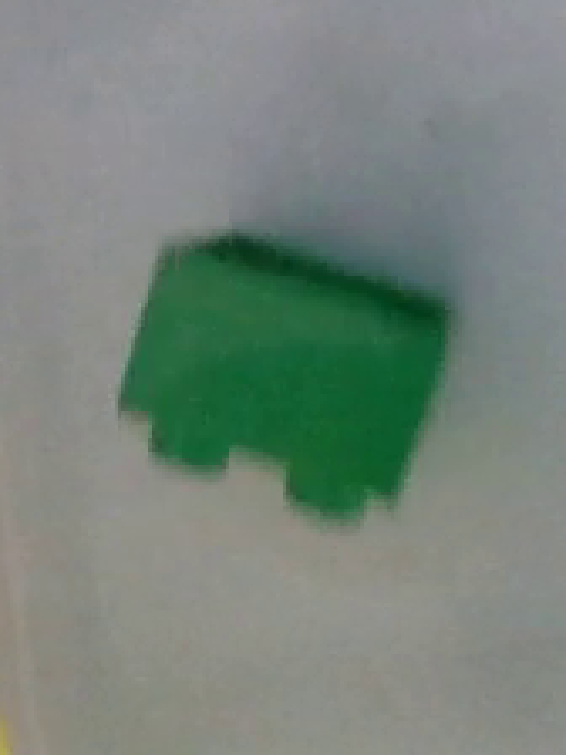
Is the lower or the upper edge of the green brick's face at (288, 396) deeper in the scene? Lower.
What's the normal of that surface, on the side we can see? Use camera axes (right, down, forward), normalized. [-0.03, 0.16, -0.99]
